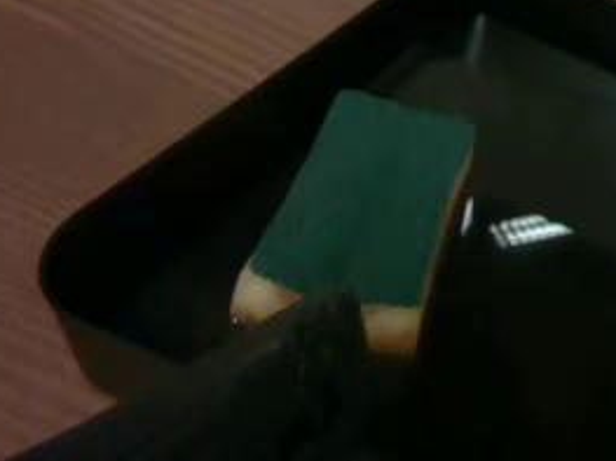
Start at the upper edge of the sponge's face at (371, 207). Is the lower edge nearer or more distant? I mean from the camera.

Nearer

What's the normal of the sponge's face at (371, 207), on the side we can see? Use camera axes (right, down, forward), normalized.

x=0.05, y=-0.63, z=-0.77

